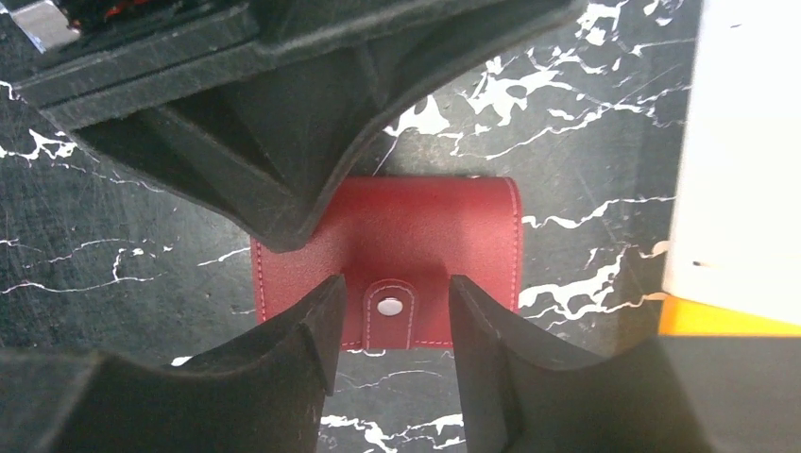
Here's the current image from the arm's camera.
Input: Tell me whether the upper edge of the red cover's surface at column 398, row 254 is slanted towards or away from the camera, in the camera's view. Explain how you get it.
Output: Normal (right, down, forward): x=0.06, y=0.10, z=-0.99
Result: Towards the camera
